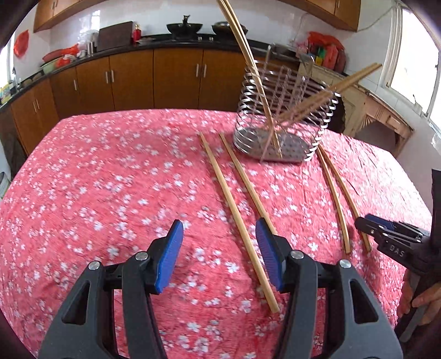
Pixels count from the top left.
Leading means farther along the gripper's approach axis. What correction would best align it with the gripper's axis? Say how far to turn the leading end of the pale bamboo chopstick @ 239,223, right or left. turn it 20 deg right
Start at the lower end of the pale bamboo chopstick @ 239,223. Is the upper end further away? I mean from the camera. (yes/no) yes
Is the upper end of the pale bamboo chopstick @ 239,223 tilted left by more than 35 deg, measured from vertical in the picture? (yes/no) no
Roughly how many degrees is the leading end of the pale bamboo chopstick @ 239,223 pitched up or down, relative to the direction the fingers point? 33 deg up
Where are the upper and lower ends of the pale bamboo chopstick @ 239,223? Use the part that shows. 201,133 and 277,312
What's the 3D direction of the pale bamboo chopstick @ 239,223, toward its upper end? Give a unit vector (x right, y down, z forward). [-0.30, -0.72, 0.63]
